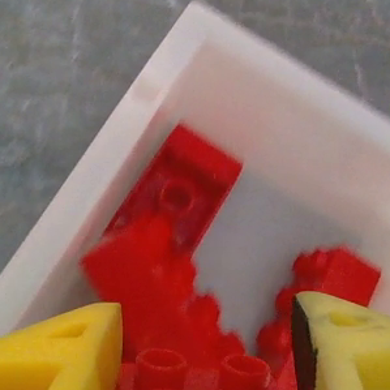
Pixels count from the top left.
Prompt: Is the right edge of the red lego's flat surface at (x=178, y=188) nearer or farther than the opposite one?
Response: Farther

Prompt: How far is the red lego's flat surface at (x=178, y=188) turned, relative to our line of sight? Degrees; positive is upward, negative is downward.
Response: 9

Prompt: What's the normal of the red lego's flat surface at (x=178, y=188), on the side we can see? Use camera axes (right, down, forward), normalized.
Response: [0.25, -0.14, -0.96]

